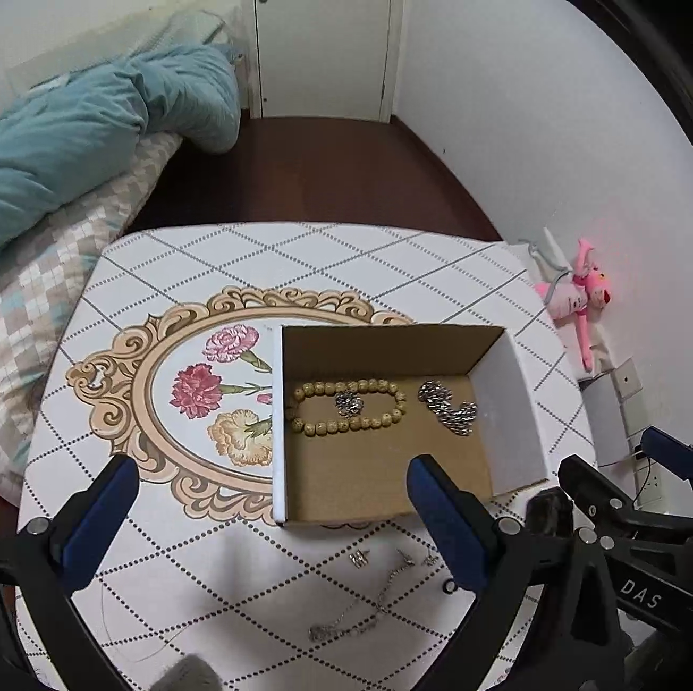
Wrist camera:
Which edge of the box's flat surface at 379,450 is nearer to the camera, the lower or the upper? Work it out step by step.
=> Normal (right, down, forward): (0.16, -0.51, -0.84)
Result: the lower edge
